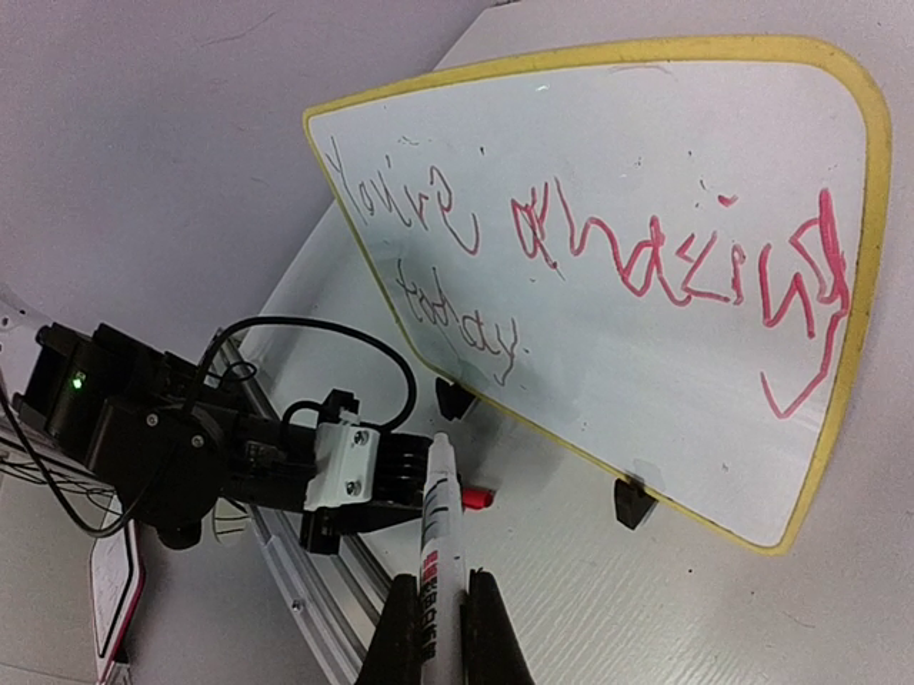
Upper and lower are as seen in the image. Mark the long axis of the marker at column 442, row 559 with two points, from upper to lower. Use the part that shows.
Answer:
column 443, row 434 and column 441, row 684
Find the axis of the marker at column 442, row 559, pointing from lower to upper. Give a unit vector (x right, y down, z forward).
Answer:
(-0.02, -0.23, 0.97)
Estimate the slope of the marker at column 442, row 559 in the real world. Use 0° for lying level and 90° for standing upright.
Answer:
33 degrees
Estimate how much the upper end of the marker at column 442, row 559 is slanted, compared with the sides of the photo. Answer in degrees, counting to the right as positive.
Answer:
0
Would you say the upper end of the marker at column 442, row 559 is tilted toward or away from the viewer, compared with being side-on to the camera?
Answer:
Away
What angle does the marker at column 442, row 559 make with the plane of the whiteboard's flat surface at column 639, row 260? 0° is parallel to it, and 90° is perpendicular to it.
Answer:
29 degrees
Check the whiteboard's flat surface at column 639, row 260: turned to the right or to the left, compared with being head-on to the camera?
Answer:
Left
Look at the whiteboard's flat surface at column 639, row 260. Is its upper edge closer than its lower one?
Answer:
Yes
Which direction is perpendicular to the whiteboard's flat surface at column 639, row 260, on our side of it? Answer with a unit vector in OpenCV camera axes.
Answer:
(-0.72, 0.59, -0.37)
